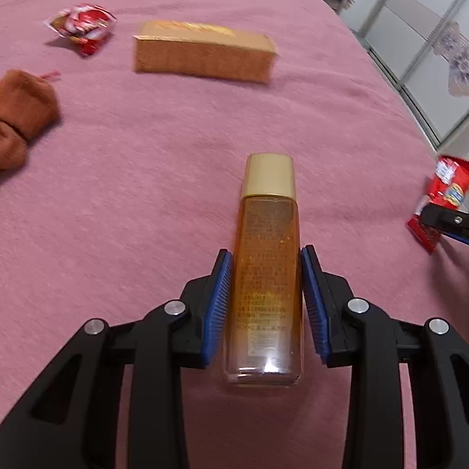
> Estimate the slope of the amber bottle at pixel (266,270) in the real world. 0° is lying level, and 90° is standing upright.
4°.
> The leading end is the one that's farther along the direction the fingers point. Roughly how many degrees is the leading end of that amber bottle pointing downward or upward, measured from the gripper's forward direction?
Upward by 34°.
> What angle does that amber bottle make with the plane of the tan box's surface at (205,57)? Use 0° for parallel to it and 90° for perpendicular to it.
73°.
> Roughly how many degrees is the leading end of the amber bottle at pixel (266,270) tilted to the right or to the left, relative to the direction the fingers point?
To the right by 3°.
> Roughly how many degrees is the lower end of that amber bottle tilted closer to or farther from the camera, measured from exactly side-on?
Closer to the camera by 29°.
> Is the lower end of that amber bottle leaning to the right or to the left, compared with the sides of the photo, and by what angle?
To the left by 2°.
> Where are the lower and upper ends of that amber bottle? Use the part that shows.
(262,386) and (271,153)
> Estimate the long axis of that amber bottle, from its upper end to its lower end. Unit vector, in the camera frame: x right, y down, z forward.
x=-0.10, y=0.86, z=-0.51
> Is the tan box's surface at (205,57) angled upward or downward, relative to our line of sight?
Downward.
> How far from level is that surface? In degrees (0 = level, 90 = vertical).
86°.
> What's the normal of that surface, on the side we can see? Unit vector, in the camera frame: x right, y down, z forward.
x=0.18, y=0.88, z=-0.44
